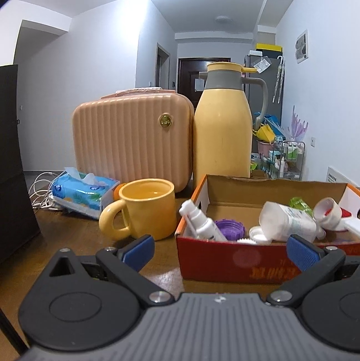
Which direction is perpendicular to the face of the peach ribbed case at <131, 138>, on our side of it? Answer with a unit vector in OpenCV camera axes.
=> (-0.16, 0.33, -0.93)
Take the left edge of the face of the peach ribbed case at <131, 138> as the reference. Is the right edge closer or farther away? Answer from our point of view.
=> closer
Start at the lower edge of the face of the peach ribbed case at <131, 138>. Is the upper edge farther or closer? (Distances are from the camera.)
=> closer
